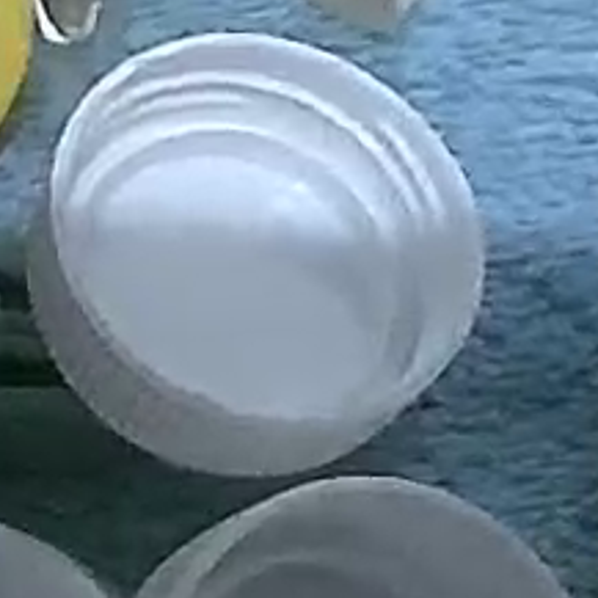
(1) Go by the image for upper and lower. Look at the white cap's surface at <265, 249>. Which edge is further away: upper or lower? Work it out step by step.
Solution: Normal (right, down, forward): [0.17, -0.28, -0.95]
Result: the upper edge
